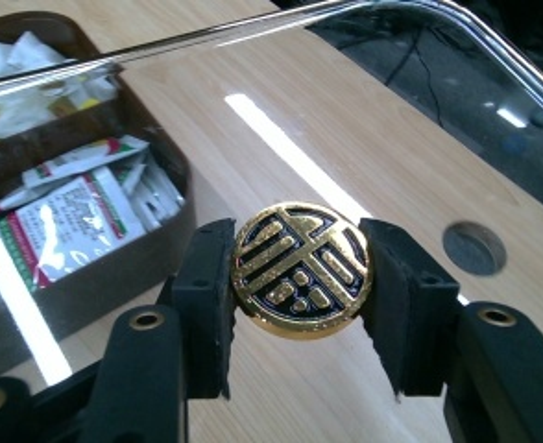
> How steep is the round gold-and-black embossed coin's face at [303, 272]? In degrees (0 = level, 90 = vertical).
12 deg
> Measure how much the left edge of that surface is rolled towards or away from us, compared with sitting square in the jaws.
8 deg away
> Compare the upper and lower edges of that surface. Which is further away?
upper
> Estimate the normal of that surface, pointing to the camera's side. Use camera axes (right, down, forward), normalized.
(-0.10, -0.47, -0.88)
